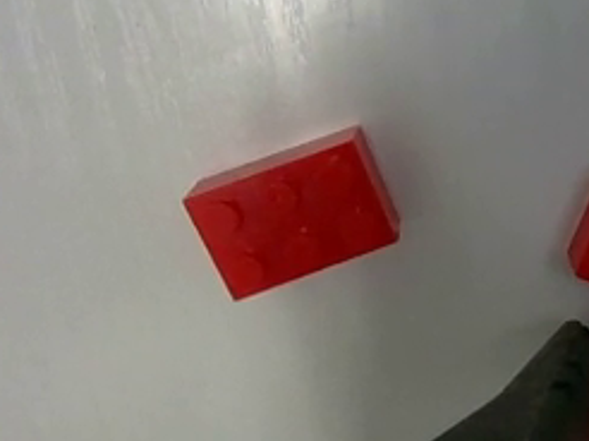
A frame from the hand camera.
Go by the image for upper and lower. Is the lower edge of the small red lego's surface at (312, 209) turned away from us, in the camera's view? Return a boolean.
True
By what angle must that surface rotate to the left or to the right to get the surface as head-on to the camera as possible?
Turn it 10 degrees right
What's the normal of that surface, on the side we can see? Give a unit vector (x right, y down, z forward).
x=-0.19, y=0.26, z=-0.95
